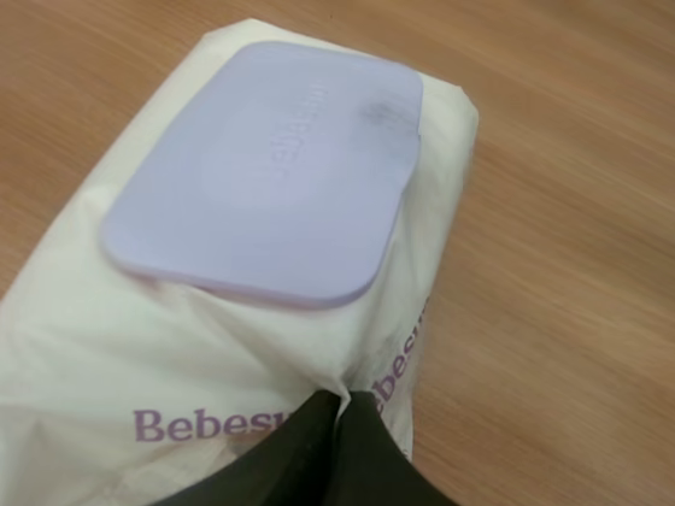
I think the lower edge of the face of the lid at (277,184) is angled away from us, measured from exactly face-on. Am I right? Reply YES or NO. NO
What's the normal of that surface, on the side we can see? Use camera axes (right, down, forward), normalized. x=0.04, y=-0.59, z=-0.81
